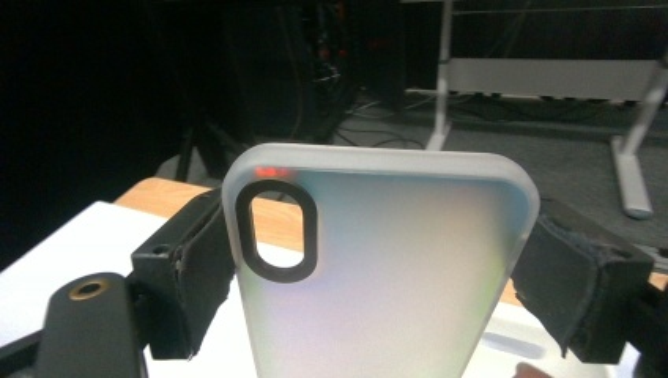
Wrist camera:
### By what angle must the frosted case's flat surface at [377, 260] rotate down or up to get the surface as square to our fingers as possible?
Turn it 10° up.

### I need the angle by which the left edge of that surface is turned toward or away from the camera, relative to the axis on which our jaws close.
2° away.

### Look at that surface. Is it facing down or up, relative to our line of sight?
Down.

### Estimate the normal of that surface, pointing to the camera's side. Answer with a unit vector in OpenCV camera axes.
x=-0.03, y=0.47, z=-0.88

